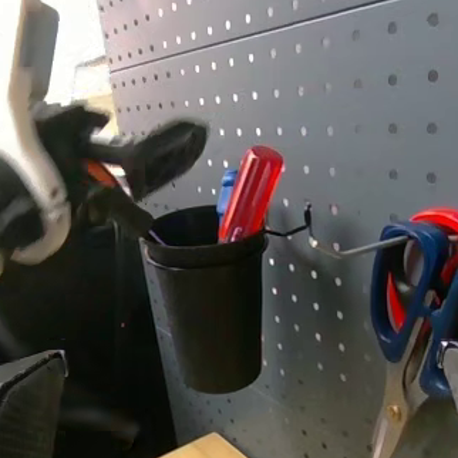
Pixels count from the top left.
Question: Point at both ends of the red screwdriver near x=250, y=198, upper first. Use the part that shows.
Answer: x=270, y=148 and x=232, y=246

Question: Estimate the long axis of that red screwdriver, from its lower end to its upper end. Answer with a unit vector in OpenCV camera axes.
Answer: x=0.31, y=-0.83, z=-0.45

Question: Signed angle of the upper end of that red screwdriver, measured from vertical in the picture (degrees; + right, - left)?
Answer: 21

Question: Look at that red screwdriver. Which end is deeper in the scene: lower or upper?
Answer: Lower.

